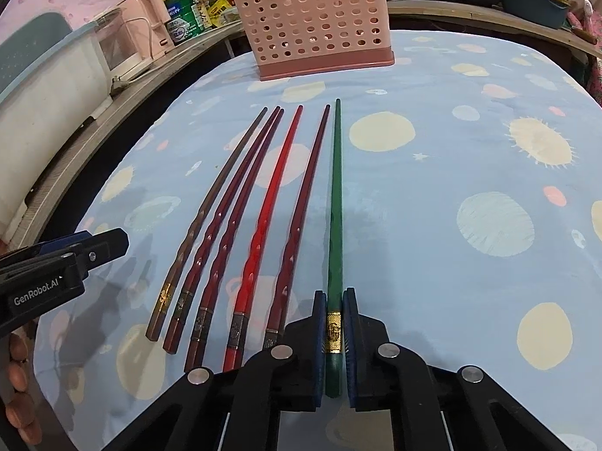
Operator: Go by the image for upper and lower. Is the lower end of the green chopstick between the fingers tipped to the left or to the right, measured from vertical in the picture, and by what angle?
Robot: 1° left
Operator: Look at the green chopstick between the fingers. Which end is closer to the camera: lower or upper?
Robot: lower
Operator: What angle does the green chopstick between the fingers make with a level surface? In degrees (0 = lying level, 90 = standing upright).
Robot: 1°
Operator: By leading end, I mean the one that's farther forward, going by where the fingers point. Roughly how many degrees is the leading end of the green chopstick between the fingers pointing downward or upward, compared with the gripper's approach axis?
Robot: 39° up
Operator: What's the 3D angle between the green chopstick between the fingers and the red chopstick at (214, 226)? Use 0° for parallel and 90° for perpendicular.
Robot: 9°
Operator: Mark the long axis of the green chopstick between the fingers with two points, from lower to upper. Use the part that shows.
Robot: (333, 398) and (338, 98)
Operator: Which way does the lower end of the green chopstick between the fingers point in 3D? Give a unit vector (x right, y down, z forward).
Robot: [-0.09, 0.79, -0.60]
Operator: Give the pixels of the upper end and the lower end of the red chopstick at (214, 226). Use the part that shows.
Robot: (278, 107) and (168, 352)
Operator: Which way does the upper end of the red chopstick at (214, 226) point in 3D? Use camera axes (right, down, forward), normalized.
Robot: [0.23, -0.82, 0.53]
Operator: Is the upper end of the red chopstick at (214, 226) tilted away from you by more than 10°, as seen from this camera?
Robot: yes
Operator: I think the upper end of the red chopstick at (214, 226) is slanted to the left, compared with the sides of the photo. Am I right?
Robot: no
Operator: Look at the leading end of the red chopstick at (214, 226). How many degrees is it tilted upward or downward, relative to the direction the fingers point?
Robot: 43° up
